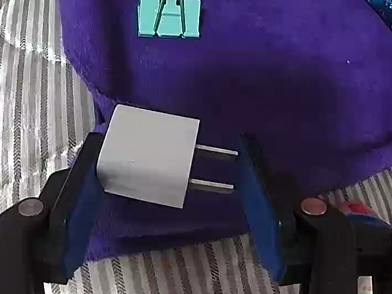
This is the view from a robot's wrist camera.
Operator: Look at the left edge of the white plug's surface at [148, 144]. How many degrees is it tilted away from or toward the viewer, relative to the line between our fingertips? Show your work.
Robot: Normal (right, down, forward): (0.09, -0.32, -0.94)
Line between the fingertips: (1.00, -0.01, 0.09)
Result: 0°.
